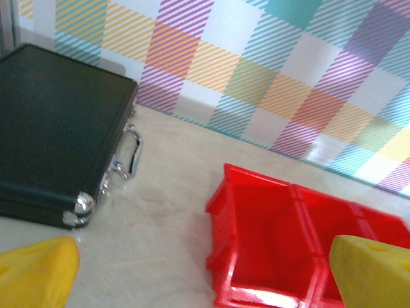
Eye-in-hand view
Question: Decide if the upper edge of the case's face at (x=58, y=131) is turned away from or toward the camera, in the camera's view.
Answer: Away.

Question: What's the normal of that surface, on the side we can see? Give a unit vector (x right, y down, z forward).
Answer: x=0.39, y=-0.70, z=-0.60

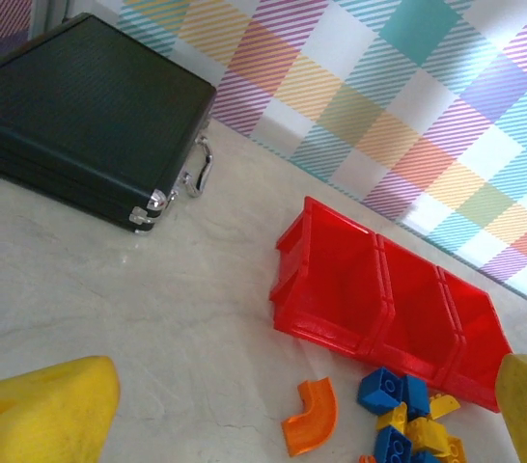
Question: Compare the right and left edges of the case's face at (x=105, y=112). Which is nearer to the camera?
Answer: Left.

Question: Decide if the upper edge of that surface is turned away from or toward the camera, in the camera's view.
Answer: Away.

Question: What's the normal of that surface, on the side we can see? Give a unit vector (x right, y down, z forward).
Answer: x=0.48, y=-0.61, z=-0.63

